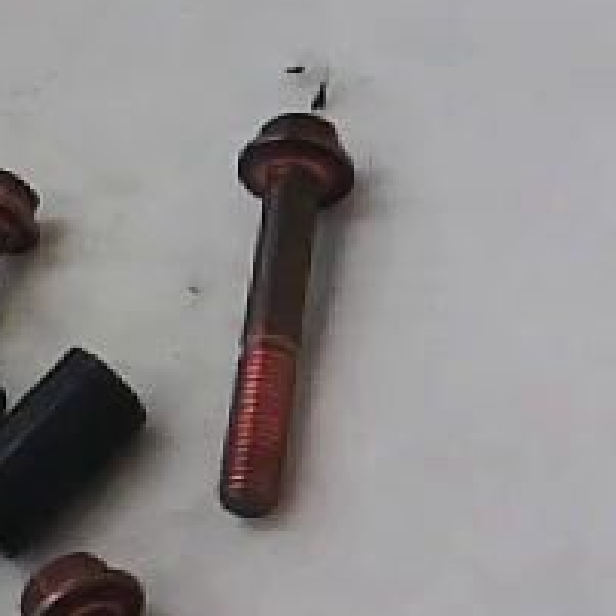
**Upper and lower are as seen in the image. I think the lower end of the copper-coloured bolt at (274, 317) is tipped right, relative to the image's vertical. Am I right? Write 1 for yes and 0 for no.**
0

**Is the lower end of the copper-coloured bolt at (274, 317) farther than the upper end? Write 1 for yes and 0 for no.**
0

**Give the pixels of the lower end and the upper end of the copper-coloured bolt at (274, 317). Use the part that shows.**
(245, 517) and (304, 113)

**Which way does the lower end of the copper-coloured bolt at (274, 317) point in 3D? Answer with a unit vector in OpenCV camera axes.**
[-0.10, 0.79, -0.60]

